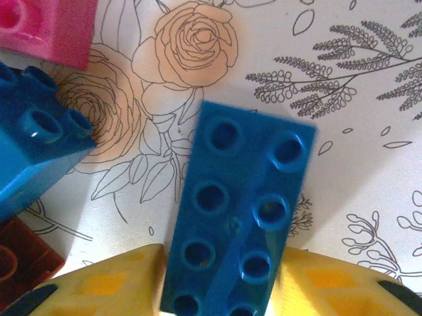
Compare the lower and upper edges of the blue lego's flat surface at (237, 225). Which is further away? Lower.
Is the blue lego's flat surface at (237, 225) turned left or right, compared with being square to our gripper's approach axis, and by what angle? Left by 2 degrees.
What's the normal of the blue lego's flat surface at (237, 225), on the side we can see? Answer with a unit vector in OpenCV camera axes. (-0.04, 0.16, -0.99)
